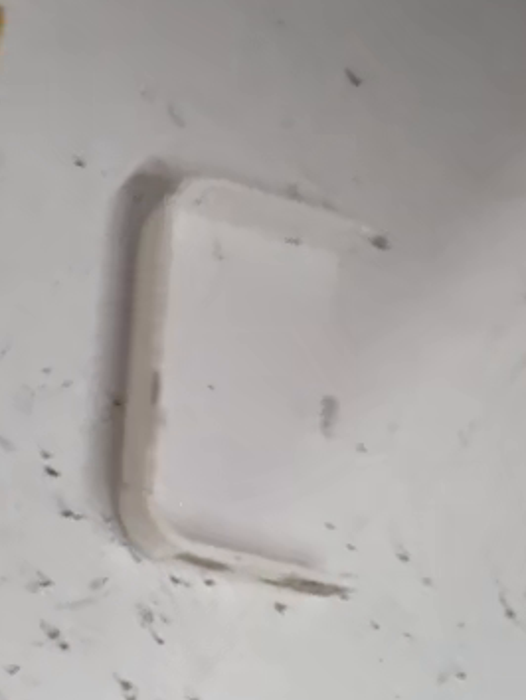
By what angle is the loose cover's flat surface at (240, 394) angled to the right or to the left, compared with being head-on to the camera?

38 degrees right

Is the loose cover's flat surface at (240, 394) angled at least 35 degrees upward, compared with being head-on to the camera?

no

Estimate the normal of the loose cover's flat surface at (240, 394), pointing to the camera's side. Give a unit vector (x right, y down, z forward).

(0.60, -0.28, -0.75)

